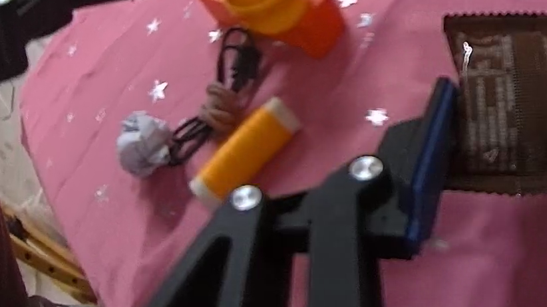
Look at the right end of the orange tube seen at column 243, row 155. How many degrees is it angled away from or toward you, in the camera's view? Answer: toward by 6°
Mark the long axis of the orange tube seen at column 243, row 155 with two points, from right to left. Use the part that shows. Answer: column 290, row 110 and column 198, row 199
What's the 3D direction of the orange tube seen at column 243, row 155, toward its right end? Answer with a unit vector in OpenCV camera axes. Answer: (0.73, -0.68, -0.05)
